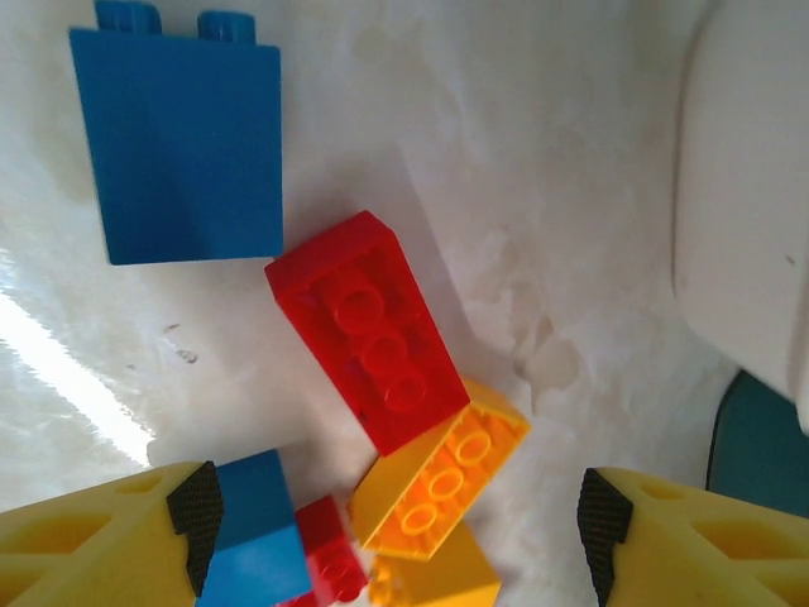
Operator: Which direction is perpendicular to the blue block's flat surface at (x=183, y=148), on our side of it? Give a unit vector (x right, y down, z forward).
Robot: x=0.41, y=0.42, z=-0.81
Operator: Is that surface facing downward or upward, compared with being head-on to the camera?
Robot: Down.
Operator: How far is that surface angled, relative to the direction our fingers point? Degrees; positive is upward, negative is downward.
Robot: -2
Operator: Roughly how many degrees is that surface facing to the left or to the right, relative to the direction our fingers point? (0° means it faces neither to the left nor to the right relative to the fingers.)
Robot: 24° right.
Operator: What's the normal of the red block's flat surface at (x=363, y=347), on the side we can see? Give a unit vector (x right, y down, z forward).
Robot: x=0.43, y=0.42, z=-0.80
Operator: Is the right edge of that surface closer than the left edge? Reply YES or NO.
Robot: NO
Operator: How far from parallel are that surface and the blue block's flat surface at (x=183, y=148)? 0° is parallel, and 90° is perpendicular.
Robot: 1°.
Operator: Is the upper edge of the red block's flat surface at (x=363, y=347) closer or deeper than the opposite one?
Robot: Closer.
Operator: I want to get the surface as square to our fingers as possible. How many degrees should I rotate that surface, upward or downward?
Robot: Turn it 2° up.
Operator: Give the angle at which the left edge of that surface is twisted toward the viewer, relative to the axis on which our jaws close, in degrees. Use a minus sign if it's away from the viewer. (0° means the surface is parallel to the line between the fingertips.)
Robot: 25
